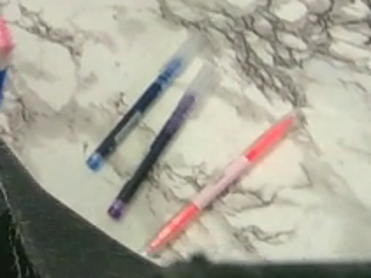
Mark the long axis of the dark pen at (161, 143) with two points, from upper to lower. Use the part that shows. (212, 68) and (111, 217)
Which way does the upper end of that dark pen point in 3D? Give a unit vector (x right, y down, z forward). (0.49, -0.77, 0.40)
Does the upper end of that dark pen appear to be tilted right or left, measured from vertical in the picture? Right
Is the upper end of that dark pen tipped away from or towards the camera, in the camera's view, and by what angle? 23° away
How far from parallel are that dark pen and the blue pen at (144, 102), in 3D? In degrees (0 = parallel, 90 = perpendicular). 6°
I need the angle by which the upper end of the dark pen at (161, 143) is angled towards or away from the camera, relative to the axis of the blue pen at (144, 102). 2° away
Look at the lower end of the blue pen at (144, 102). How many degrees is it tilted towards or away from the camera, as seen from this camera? 22° towards
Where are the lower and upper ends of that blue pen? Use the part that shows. (89, 167) and (201, 36)
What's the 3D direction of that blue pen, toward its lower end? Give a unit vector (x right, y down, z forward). (-0.58, 0.73, -0.37)
